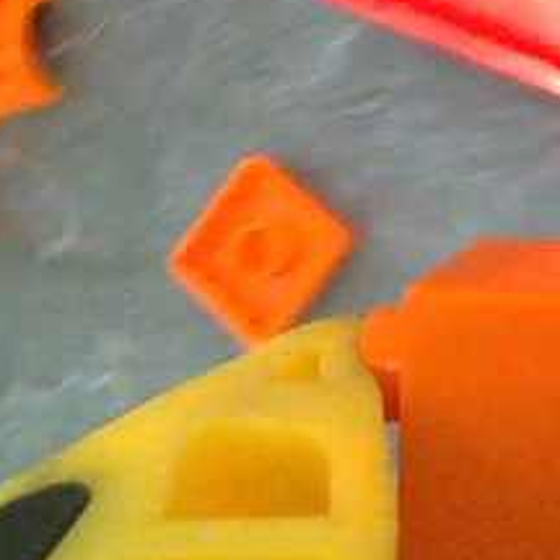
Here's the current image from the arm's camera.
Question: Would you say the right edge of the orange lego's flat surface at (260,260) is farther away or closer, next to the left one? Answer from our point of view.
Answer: closer

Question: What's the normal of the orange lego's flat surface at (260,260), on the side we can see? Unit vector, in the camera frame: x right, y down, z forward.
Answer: x=-0.44, y=0.06, z=-0.89

